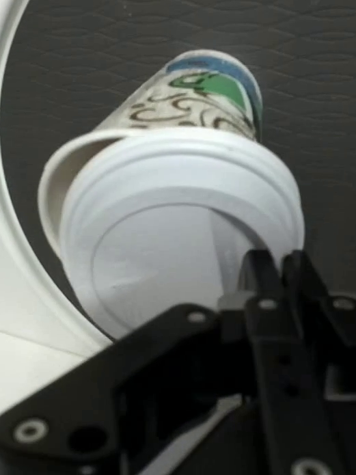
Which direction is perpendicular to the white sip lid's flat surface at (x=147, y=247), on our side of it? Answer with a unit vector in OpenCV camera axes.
[-0.12, 0.53, -0.84]
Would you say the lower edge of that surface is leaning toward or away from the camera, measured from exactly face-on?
away
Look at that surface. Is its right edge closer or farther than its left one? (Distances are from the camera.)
closer
